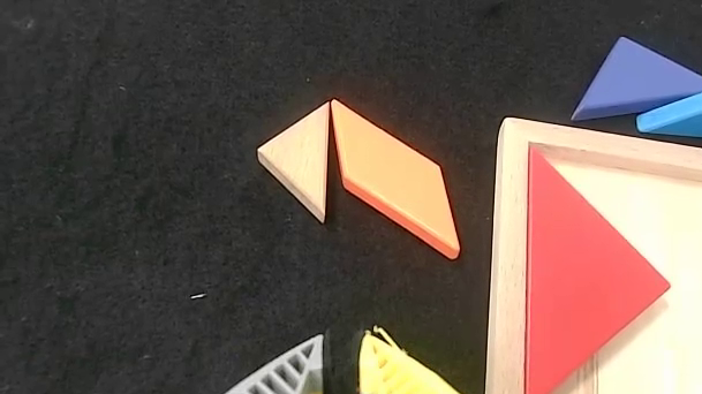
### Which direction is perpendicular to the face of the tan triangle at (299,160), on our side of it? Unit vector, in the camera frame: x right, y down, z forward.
[0.03, -0.49, -0.87]

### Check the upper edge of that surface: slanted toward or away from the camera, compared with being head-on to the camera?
Away from the camera.

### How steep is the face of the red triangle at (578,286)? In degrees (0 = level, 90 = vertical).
1 degree.

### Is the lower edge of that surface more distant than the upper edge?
No.

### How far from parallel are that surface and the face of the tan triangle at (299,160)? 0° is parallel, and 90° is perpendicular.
1 degree.

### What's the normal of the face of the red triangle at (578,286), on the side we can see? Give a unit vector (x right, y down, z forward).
[0.02, -0.51, -0.86]

